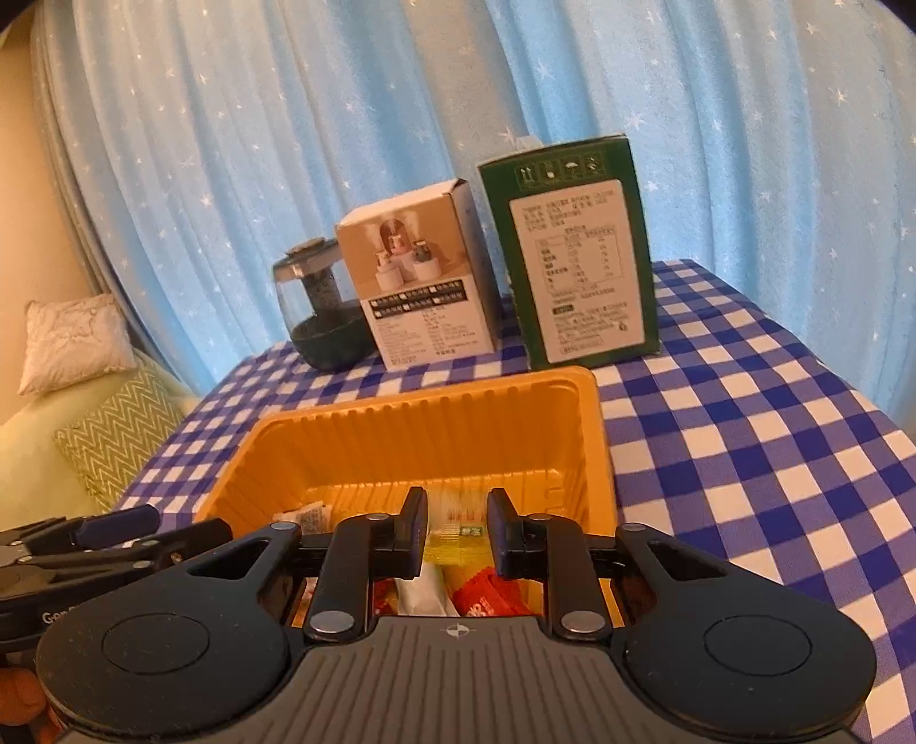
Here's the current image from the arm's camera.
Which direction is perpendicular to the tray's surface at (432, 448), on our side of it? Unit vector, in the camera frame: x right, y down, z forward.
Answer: (-0.22, 0.35, -0.91)
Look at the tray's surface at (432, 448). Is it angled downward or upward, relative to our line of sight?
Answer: Down.
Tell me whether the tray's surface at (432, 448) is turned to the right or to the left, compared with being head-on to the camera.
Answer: Left.
